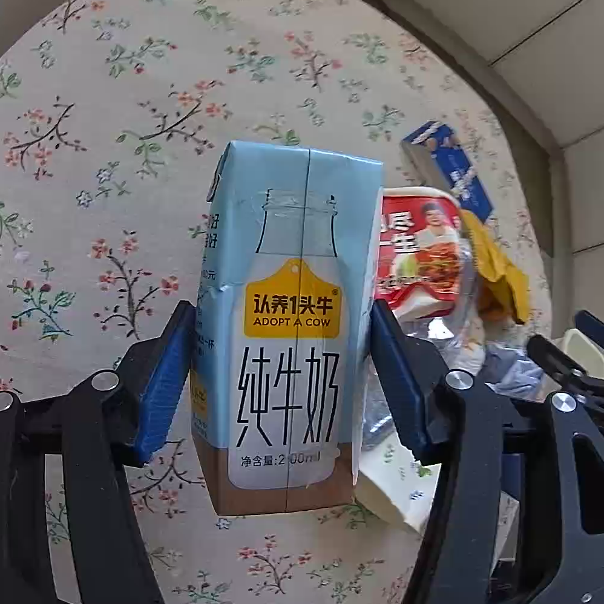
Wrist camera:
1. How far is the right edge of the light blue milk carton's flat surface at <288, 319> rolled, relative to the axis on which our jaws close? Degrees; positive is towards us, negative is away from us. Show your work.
Normal (right, down, forward): [0.24, 0.09, -0.97]
Line between the fingertips: [1.00, 0.00, 0.06]
Result: -11
